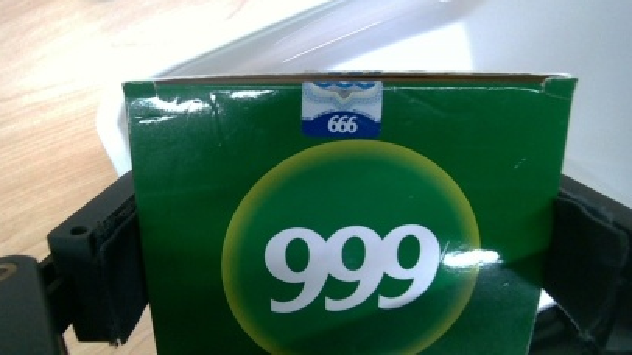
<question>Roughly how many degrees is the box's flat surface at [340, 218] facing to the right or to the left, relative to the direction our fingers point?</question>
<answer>2° right</answer>
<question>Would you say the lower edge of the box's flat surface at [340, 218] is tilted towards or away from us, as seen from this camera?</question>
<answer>away</answer>
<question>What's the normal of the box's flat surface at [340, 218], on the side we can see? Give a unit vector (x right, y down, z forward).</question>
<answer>(0.07, 0.26, -0.96)</answer>
